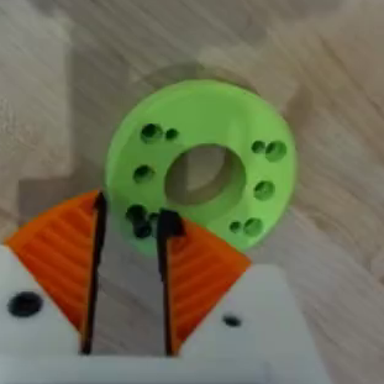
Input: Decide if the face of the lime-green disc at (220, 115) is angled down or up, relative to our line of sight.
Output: Down.
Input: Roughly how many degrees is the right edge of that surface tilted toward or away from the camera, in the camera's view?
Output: 18 deg away.
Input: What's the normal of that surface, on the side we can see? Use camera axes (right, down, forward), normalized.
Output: [0.24, 0.35, -0.90]
